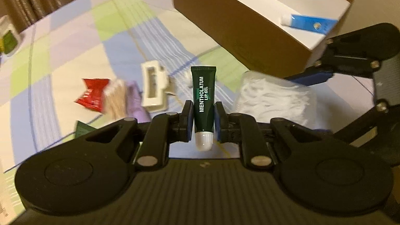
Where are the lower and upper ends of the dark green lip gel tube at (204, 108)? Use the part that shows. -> (205, 151) and (203, 66)
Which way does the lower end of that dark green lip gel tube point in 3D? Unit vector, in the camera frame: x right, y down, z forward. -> x=0.01, y=0.97, z=-0.26
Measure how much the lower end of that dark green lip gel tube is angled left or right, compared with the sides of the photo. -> Right by 1°
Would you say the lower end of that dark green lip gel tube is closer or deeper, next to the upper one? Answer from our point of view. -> Closer
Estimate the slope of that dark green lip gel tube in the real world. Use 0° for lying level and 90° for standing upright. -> 10°
